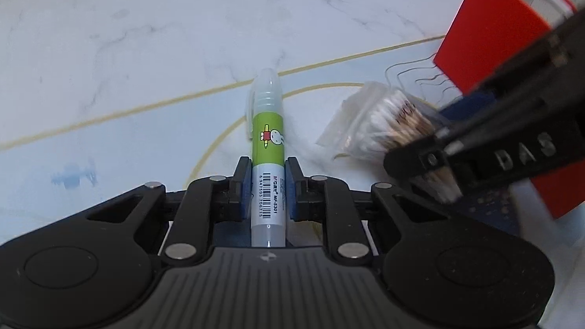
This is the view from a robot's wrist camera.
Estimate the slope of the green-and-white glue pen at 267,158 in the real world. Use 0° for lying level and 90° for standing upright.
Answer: 12°.
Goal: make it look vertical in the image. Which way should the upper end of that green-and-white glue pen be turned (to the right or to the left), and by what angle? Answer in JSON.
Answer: {"turn": "right", "degrees": 2}
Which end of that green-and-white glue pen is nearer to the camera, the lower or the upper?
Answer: The lower end.
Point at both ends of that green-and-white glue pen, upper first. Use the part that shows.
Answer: 265,68 and 270,246
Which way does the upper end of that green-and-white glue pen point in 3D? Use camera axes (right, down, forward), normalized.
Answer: [-0.08, -0.78, 0.62]
